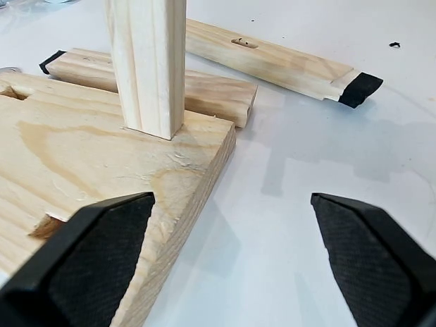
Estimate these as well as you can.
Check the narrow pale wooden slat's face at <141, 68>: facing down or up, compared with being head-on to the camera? down
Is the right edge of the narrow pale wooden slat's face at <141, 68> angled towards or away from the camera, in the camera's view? towards
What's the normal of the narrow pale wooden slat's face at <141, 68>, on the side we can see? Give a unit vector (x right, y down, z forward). (-0.37, 0.60, -0.71)
